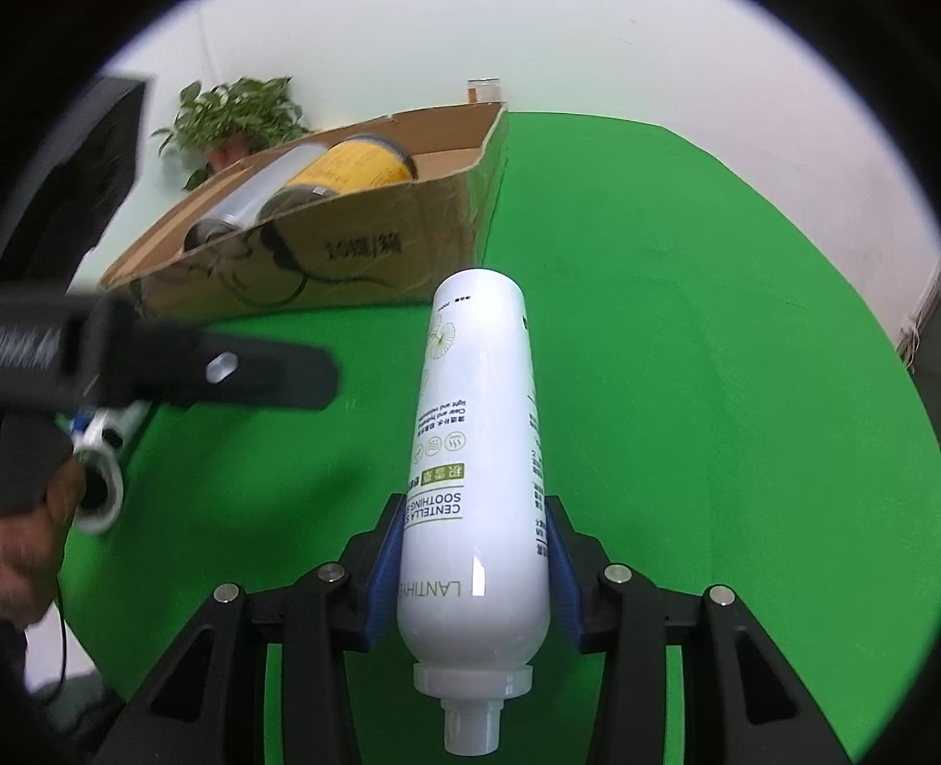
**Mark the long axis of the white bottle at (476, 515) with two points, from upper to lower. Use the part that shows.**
(479, 269) and (472, 755)

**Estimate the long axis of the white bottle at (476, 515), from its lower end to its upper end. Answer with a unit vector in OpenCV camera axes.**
x=0.02, y=-0.82, z=0.57

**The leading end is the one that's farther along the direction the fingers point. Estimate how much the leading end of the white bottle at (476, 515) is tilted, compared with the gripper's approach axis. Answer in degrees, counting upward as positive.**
44

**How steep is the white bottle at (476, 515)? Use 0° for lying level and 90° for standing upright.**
5 degrees

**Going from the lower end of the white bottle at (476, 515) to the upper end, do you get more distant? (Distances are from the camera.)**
yes

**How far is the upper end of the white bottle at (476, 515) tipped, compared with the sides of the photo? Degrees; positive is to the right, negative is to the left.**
1

